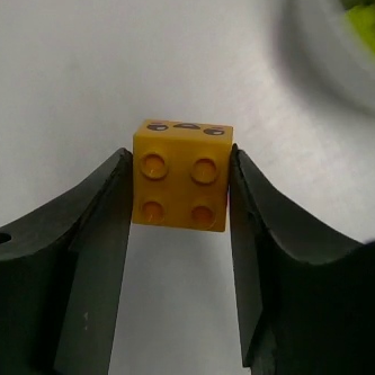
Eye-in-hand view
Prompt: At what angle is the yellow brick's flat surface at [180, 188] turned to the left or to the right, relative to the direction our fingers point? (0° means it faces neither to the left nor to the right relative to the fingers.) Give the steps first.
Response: Normal (right, down, forward): x=-0.10, y=0.34, z=-0.94
Fingers: x=0.02, y=-0.87, z=0.49
Result: To the left by 5 degrees

